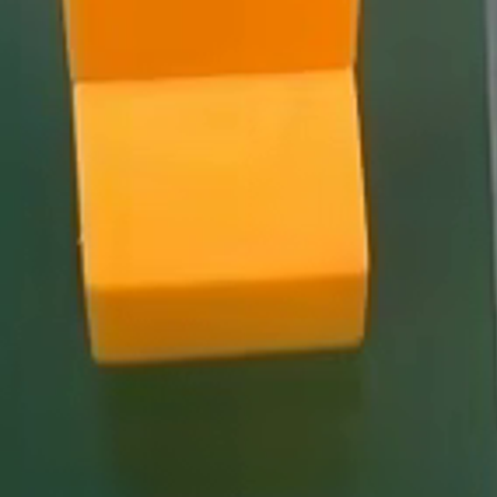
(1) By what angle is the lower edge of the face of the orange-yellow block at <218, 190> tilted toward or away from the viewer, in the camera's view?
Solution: 6 degrees toward the viewer
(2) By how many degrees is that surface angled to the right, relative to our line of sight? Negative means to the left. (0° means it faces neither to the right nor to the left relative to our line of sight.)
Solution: -1
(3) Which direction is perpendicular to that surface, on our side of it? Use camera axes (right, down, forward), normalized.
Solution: (0.00, -0.06, -1.00)
